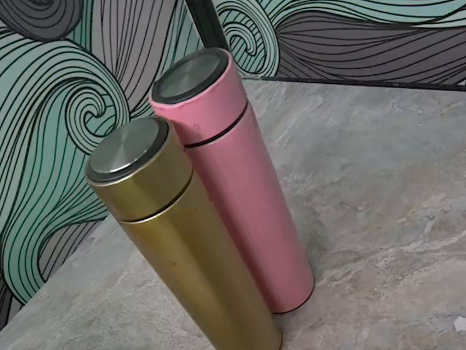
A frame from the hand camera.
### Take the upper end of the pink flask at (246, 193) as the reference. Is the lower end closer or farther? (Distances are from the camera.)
farther

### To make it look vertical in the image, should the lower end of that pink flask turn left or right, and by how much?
turn it left by 24 degrees

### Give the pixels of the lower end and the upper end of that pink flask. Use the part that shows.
(297, 306) and (185, 57)

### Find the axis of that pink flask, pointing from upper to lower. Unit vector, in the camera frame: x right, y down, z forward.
[0.39, 0.76, 0.52]

